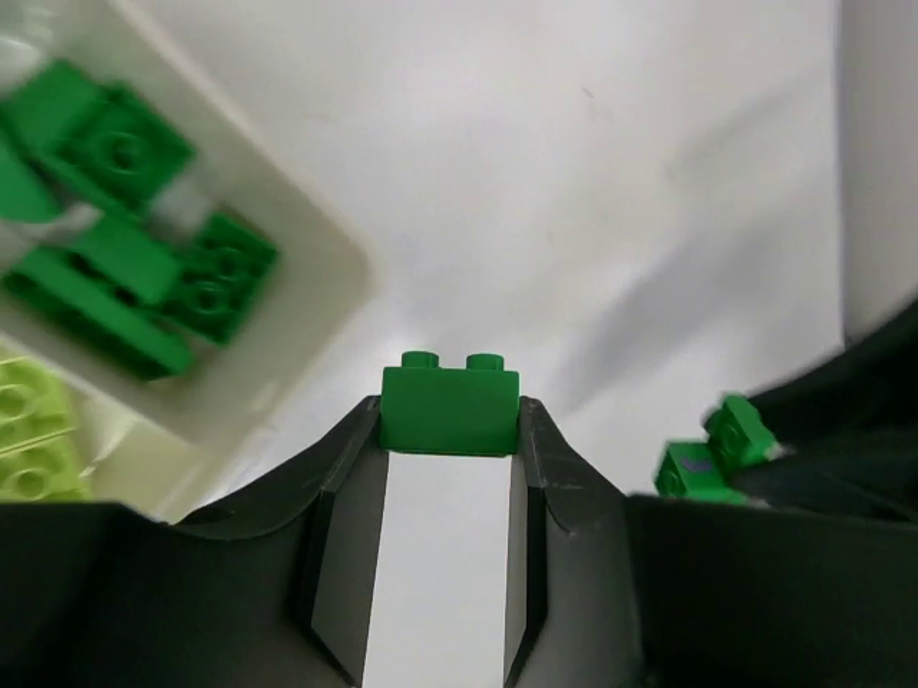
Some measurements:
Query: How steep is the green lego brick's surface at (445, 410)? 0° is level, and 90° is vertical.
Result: 40 degrees
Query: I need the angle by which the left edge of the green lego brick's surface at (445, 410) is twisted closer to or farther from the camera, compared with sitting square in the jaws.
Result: 1 degree closer
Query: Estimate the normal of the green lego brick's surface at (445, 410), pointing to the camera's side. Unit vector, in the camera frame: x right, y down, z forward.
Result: [0.01, -0.17, -0.98]
